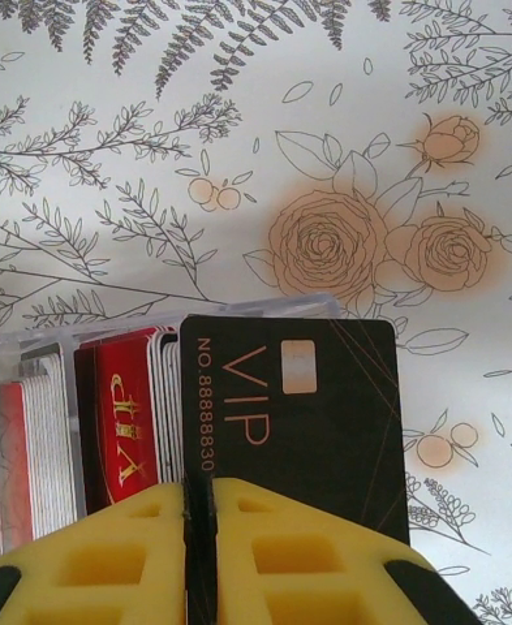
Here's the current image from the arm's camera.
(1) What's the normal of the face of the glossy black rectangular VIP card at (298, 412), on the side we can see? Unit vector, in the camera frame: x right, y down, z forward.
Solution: x=0.49, y=-0.17, z=-0.86
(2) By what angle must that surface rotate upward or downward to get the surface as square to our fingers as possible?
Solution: turn it 35 deg down
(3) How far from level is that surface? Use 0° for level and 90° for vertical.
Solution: 28 deg
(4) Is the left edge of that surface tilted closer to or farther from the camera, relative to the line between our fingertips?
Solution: closer
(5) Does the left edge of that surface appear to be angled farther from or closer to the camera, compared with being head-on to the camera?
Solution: closer
